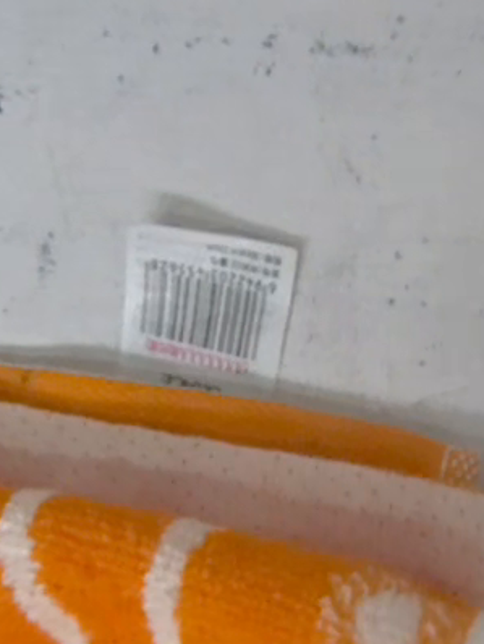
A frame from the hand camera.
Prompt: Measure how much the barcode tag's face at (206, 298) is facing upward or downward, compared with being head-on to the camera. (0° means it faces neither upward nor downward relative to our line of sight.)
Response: Up by 4°.

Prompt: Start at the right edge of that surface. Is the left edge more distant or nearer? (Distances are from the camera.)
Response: More distant.

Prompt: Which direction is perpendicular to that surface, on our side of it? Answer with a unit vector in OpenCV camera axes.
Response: x=-0.35, y=-0.04, z=-0.94

